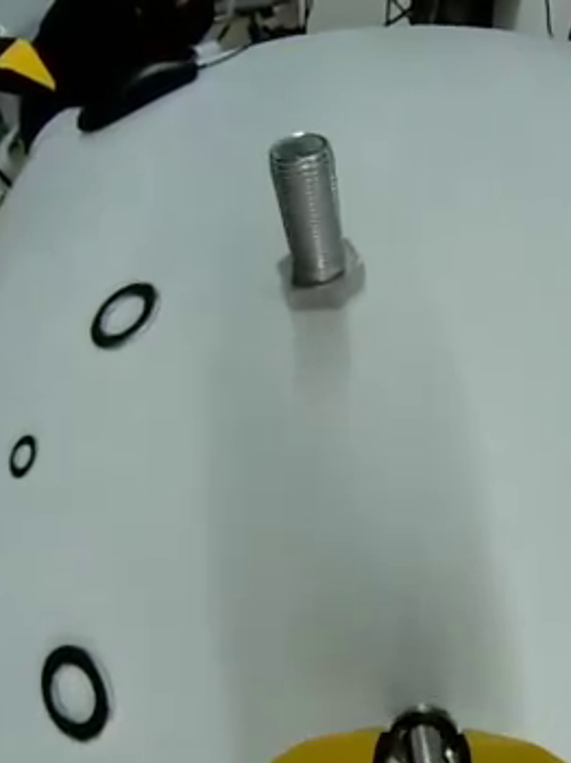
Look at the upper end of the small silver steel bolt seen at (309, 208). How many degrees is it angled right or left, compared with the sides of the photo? 8 degrees left
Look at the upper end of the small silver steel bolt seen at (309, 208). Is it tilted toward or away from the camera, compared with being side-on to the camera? toward
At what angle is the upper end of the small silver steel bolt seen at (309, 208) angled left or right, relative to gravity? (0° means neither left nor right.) 1 degree right
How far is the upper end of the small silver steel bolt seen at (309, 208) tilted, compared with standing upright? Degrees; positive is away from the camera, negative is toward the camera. 2
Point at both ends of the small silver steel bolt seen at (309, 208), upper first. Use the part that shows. (299, 133) and (321, 285)
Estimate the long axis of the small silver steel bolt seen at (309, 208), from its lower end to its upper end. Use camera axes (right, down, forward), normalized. x=-0.20, y=-0.52, z=-0.83
